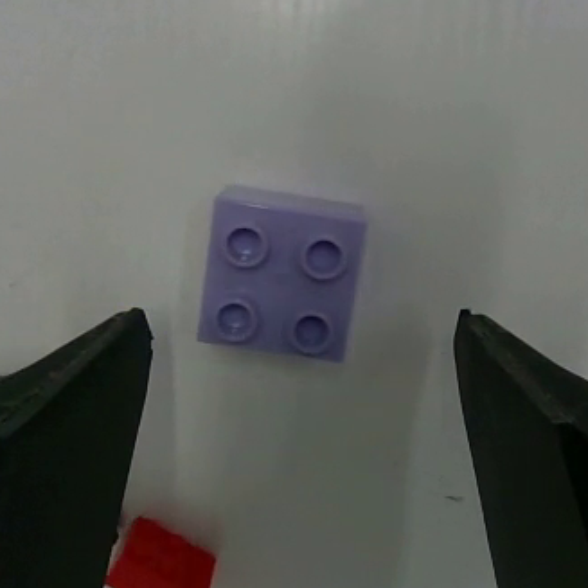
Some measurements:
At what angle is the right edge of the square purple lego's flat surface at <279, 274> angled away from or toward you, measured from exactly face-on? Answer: toward me by 6 degrees
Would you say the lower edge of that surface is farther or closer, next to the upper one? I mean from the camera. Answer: farther
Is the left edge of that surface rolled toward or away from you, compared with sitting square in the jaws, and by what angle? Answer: away from me by 2 degrees
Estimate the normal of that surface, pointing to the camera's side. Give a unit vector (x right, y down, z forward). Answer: (-0.08, 0.28, -0.96)
